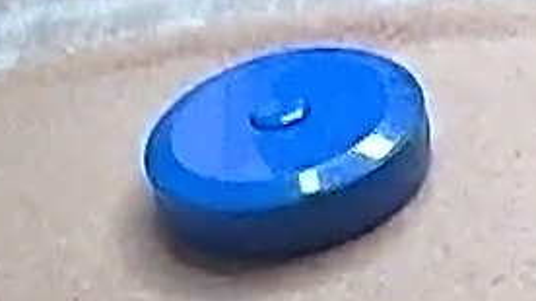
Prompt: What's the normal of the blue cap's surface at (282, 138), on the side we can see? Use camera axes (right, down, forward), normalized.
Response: [-0.21, -0.78, -0.59]

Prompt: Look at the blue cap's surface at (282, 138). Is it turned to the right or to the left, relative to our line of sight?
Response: Left.

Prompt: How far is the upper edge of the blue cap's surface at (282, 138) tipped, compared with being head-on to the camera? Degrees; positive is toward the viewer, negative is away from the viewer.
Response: -53

